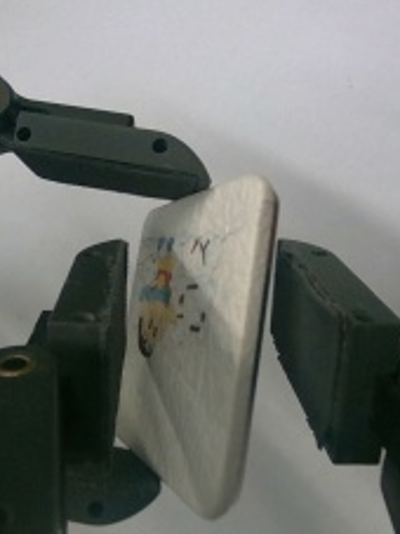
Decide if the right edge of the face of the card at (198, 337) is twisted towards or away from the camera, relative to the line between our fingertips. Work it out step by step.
Normal (right, down, forward): [-0.86, -0.19, -0.47]
Line between the fingertips: [1.00, 0.00, 0.09]
Result: Towards
